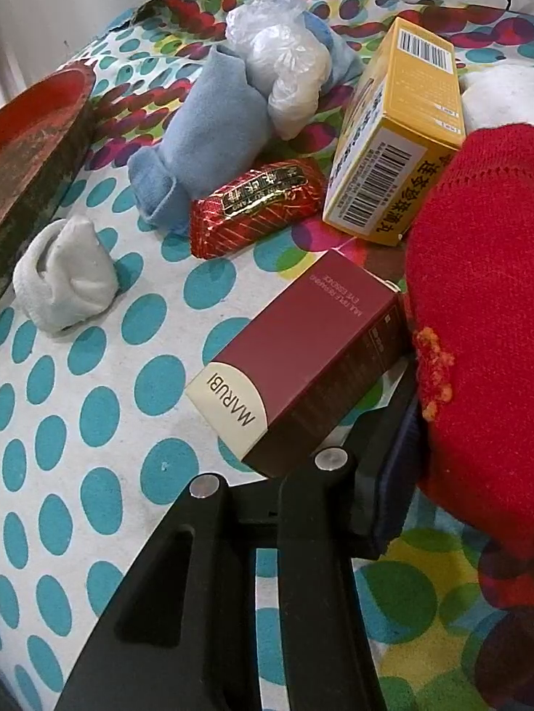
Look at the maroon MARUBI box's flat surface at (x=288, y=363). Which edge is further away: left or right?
the left edge

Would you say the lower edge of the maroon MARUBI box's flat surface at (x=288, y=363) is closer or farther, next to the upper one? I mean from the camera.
closer

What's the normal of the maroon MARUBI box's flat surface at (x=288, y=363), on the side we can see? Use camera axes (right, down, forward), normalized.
x=-0.37, y=-0.45, z=-0.81

